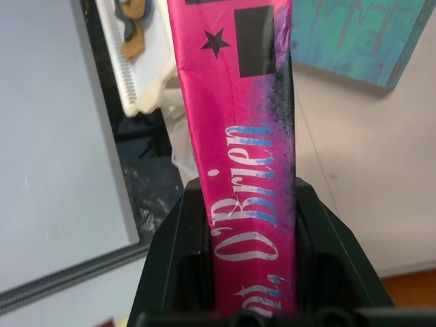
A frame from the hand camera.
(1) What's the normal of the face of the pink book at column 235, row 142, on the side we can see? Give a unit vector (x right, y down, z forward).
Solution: (-0.06, 0.16, -0.99)
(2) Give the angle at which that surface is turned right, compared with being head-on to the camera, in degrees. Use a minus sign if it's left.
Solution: 0
